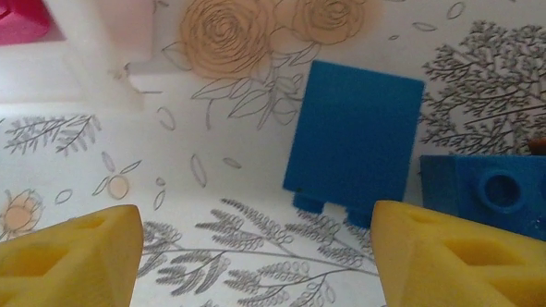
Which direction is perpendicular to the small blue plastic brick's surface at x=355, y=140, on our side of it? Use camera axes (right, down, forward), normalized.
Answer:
x=-0.17, y=0.07, z=-0.98
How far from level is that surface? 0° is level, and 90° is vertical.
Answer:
4 degrees
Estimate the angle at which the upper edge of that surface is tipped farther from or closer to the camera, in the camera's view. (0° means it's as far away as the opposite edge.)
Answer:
closer to the camera by 2 degrees
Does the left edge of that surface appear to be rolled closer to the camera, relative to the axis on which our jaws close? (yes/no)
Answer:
no
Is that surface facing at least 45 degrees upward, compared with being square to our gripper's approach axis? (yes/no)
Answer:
no
